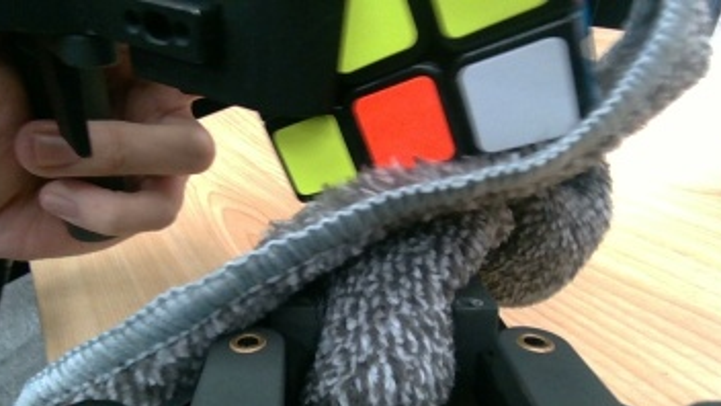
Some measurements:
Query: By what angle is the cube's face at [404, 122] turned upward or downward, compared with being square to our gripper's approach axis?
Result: down by 22°
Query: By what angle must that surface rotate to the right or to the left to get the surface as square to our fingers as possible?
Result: turn it right by 20°
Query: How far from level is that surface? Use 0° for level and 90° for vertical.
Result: 88°
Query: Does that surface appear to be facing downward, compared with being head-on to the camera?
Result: yep
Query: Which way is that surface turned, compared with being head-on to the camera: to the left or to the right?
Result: left
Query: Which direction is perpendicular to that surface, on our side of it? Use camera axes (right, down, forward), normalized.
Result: [-0.26, 0.53, -0.81]
